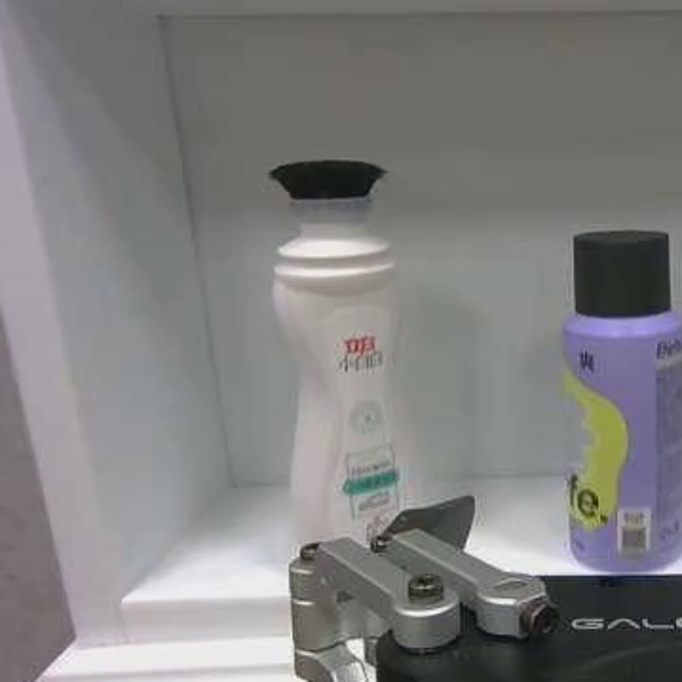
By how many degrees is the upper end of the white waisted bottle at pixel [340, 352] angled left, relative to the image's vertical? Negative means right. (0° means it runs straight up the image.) 2
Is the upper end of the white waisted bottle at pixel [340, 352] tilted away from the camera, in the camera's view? no
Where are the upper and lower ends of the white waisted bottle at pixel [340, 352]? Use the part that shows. [334, 161] and [346, 545]
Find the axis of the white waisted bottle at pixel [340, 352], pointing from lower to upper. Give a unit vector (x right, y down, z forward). x=-0.03, y=-0.96, z=-0.29
